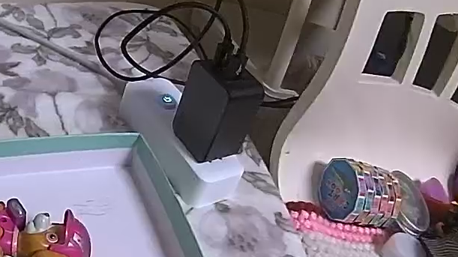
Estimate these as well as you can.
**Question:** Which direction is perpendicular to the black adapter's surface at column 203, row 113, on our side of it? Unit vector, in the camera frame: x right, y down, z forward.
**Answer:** (-0.69, 0.18, -0.70)

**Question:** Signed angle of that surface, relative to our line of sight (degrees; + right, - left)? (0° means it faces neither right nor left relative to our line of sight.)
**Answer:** -47

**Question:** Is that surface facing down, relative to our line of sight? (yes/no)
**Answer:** Yes

